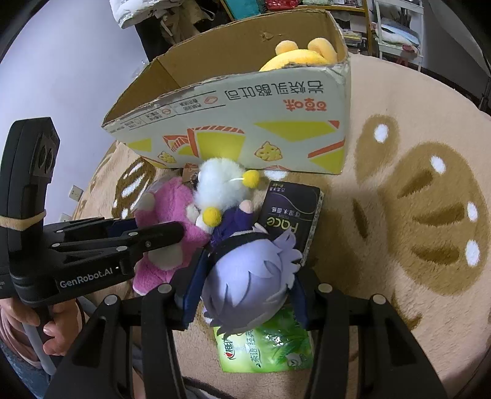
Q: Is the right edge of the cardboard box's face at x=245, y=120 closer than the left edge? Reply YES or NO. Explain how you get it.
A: Normal (right, down, forward): [-0.23, 0.93, -0.29]
Result: YES
